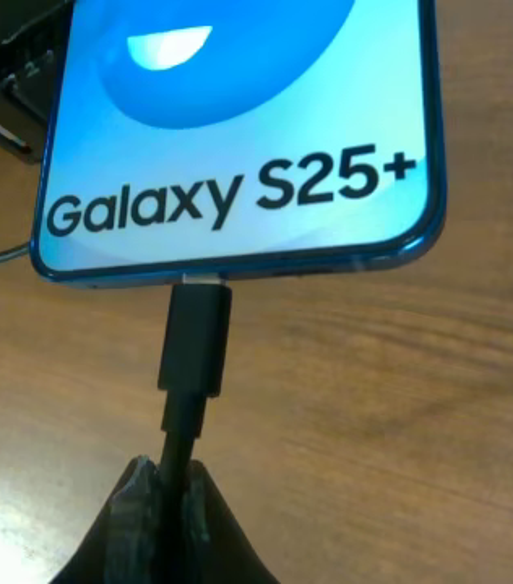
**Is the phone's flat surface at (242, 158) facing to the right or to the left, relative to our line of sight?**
to the left

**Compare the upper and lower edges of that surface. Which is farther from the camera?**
the upper edge

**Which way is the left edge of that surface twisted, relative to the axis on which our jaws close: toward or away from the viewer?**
away from the viewer

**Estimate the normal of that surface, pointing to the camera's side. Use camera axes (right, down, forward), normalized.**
x=-0.28, y=-0.25, z=-0.93

